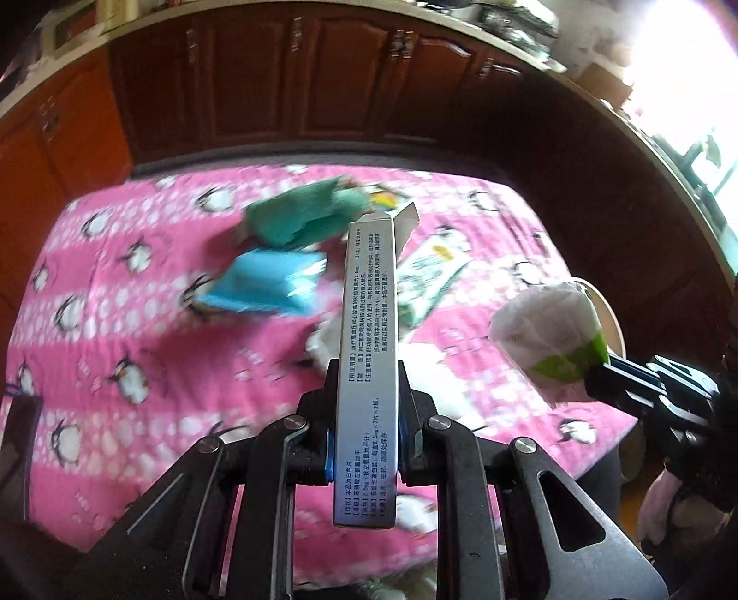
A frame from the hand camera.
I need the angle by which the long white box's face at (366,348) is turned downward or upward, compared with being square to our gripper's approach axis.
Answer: Upward by 42 degrees.
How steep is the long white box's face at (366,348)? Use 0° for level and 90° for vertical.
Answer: 18 degrees.
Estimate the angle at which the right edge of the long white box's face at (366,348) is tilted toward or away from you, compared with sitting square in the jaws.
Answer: Toward me by 8 degrees.
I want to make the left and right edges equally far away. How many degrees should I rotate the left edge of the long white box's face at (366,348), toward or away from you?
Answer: Turn it toward me by 7 degrees.
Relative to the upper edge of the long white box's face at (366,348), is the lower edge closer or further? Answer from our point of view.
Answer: Closer.
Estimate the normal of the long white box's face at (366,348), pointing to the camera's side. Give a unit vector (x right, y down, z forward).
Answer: [-0.11, -0.46, -0.88]
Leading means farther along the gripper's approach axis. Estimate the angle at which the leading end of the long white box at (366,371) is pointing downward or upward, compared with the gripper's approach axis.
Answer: Upward by 47 degrees.
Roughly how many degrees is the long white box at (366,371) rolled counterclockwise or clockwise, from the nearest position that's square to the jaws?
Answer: Clockwise by 3 degrees.
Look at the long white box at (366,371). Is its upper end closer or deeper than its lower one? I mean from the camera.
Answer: Deeper.
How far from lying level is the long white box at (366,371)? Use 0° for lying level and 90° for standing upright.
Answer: 2 degrees.
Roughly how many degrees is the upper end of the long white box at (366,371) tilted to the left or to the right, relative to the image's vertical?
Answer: To the right by 2 degrees.
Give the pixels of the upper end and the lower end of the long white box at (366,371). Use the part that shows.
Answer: (372,212) and (360,528)
